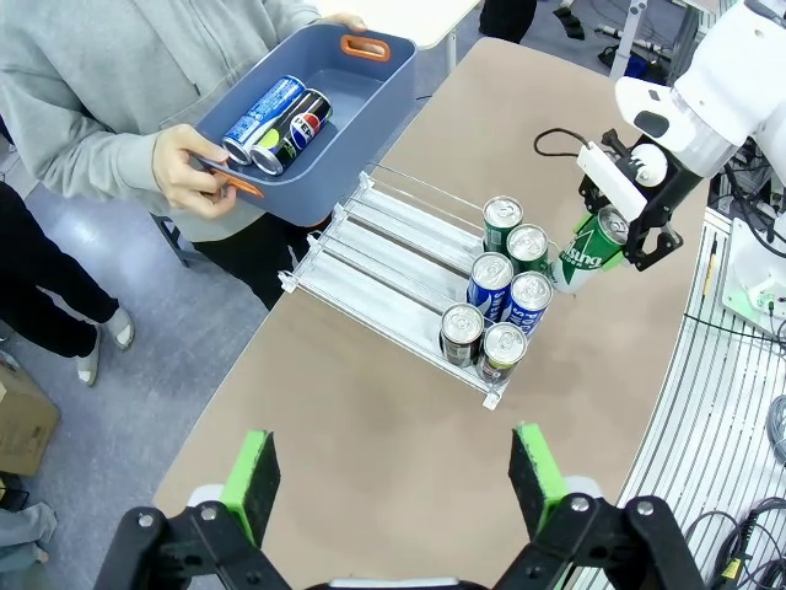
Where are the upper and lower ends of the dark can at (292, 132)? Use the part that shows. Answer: (326, 97) and (259, 167)
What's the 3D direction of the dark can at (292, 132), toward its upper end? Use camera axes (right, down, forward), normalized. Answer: x=0.51, y=-0.80, z=0.33
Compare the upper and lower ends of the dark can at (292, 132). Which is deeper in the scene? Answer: upper
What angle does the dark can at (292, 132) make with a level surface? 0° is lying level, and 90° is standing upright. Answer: 2 deg
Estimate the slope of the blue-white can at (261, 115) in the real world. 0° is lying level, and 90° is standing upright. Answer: 0 deg
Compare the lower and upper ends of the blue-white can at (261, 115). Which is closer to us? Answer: lower
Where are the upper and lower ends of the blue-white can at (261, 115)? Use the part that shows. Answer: (299, 79) and (226, 153)
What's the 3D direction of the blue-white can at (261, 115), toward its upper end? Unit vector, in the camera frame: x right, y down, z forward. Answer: x=0.53, y=-0.80, z=0.29
